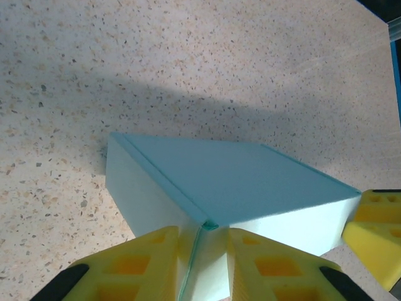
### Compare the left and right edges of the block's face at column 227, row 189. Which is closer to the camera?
Left

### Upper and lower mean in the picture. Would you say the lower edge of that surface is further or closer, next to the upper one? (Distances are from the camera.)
Closer

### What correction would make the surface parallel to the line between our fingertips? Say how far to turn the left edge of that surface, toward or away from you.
Turn it 15° away from me

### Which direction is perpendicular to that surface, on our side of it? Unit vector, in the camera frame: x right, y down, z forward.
(0.25, -0.93, -0.28)

